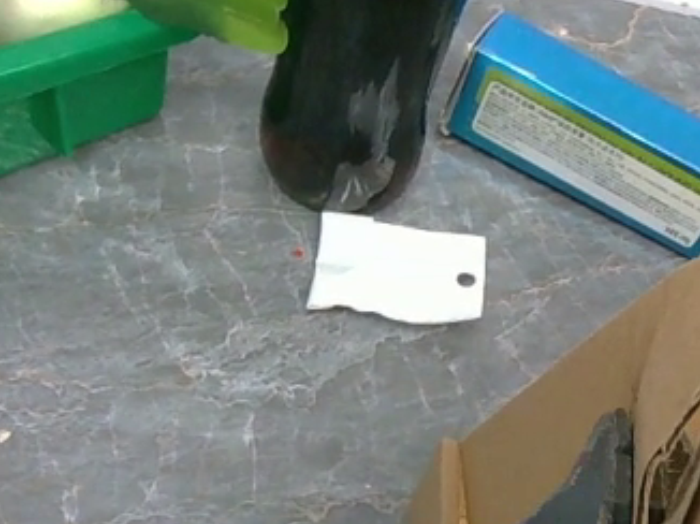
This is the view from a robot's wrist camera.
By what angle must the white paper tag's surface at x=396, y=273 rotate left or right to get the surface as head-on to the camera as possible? Turn it 7° left.
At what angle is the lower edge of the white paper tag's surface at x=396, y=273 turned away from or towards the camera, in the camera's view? 38° towards.
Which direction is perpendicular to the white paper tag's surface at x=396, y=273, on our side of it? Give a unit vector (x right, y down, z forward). [0.06, -0.62, -0.78]
